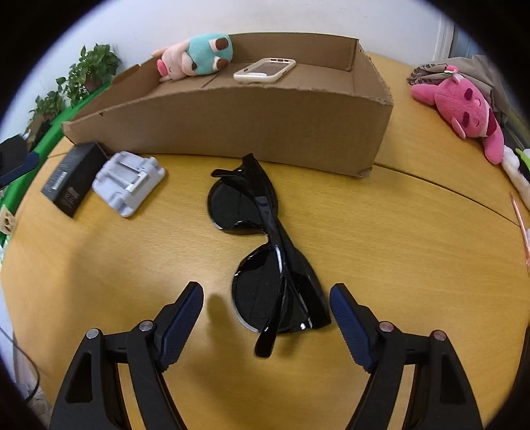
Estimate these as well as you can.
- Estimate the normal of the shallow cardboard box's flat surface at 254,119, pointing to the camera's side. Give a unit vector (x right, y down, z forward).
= (-0.25, 0.88, -0.40)
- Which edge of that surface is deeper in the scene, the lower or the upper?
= lower
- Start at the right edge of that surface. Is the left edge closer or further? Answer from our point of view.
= further
